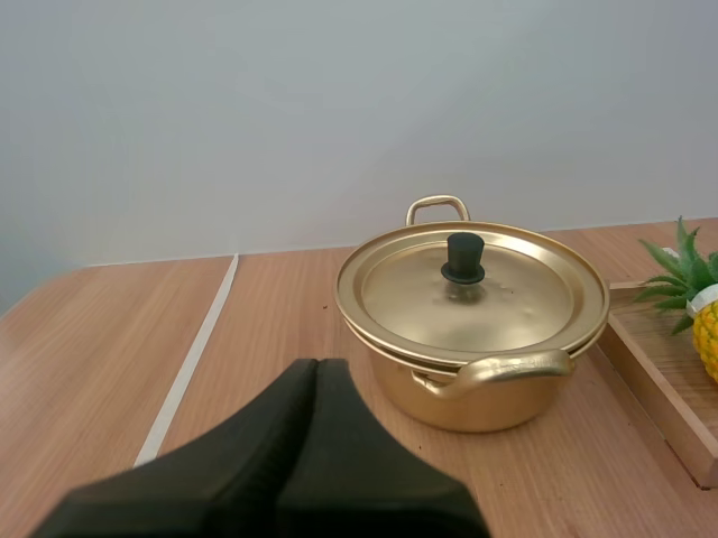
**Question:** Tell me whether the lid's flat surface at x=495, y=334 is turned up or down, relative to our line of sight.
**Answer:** up

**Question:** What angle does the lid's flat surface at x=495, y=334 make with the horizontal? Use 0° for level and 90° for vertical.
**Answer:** 1 degree

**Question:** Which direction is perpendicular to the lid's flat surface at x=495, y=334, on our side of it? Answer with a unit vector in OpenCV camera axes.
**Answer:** x=-0.09, y=-0.87, z=-0.48

